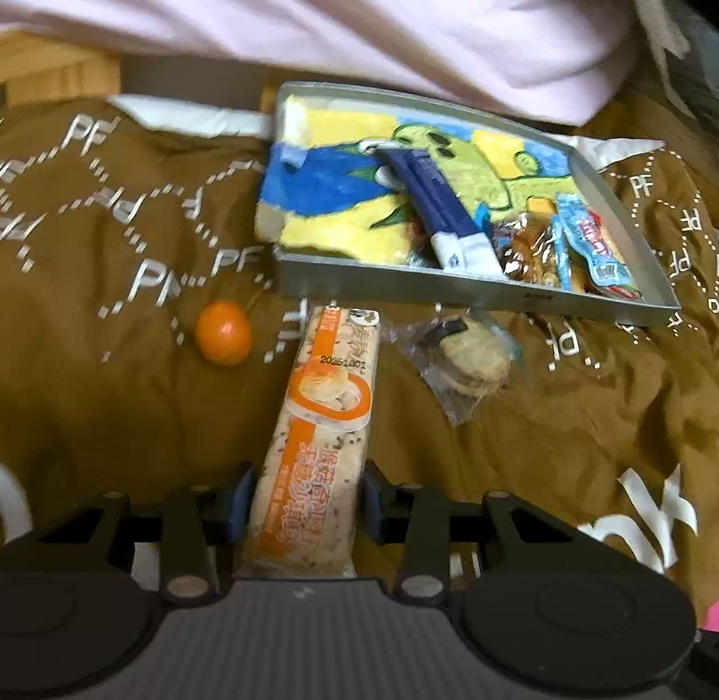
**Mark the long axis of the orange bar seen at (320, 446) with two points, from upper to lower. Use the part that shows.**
(353, 305) and (284, 585)

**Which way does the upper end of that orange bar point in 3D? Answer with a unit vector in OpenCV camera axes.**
(0.13, -0.67, 0.73)

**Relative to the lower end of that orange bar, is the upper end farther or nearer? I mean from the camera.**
Farther.

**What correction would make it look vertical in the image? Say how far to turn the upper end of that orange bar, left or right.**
Turn it left by 14 deg.

